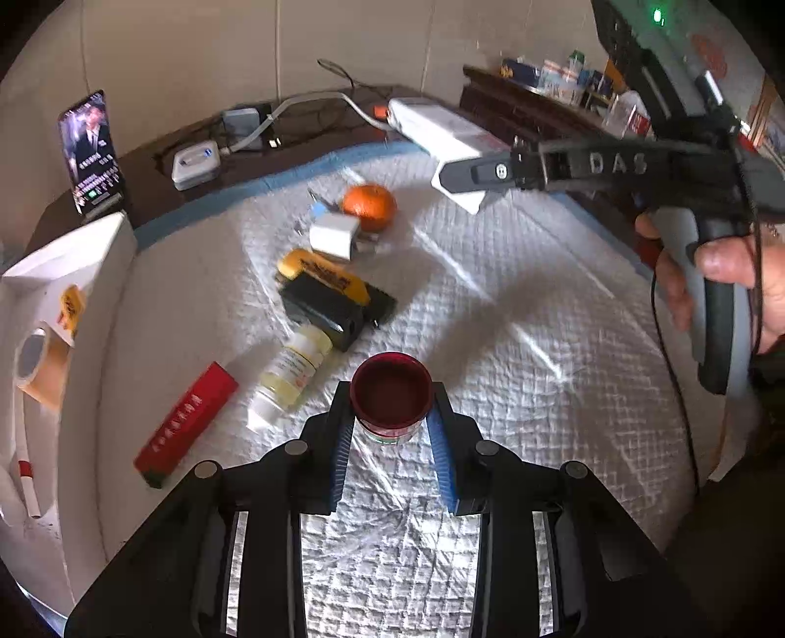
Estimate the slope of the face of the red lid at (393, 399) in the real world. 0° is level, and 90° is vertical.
3 deg
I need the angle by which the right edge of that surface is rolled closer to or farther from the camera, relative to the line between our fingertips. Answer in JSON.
{"direction": "farther", "degrees": 4}
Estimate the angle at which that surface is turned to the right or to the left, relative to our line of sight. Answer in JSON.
{"direction": "right", "degrees": 6}
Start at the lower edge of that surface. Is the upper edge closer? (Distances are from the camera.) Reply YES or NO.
NO
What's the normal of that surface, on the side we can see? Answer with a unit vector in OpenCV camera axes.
[0.09, -0.60, -0.80]
